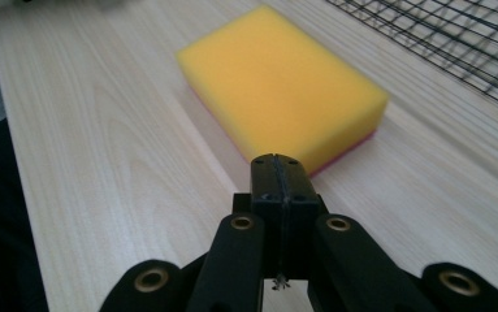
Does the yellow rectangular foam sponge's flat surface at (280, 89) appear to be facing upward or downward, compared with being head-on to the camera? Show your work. Normal (right, down, forward): [-0.17, -0.47, -0.87]
Result: up
